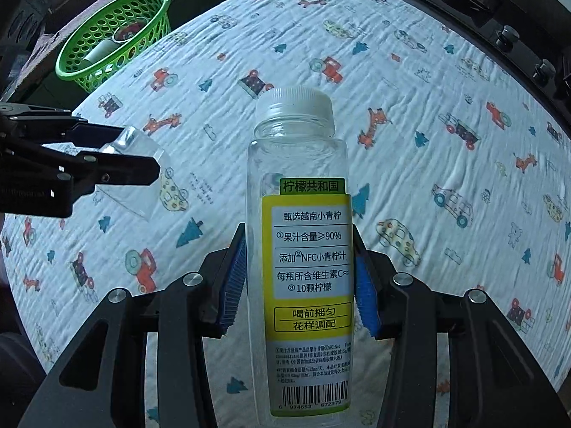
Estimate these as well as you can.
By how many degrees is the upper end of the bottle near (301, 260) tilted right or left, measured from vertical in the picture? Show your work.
Ends: upper (296, 87); lower (305, 427)
Result: Left by 1°
